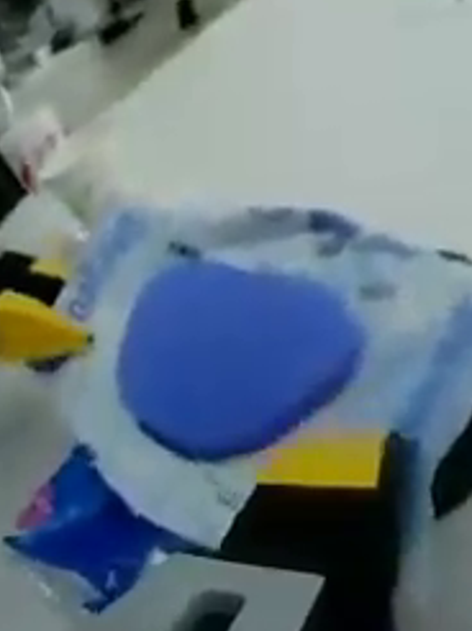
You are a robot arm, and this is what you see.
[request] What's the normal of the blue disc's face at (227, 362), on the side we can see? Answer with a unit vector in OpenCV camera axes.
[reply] (-0.58, -0.50, -0.64)
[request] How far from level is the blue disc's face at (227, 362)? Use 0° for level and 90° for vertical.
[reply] 7°
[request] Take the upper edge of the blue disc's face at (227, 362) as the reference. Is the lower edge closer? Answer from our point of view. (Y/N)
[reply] Y
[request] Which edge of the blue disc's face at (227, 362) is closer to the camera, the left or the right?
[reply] the right edge
